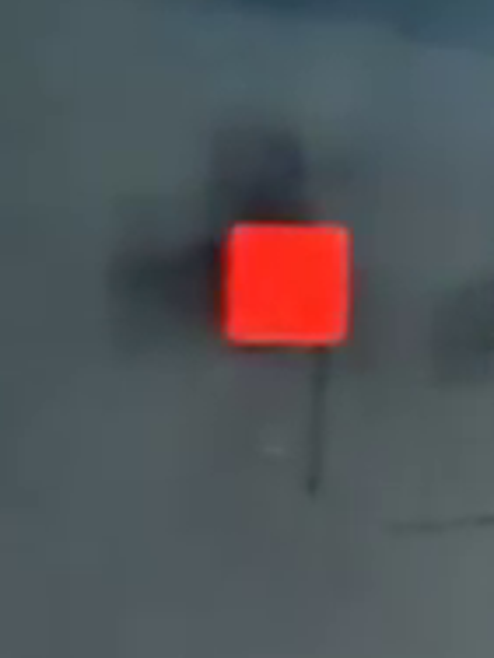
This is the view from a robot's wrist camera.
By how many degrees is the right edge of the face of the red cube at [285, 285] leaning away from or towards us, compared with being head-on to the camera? 11° away from us
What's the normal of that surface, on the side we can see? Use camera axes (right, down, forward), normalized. x=0.14, y=0.03, z=-0.99
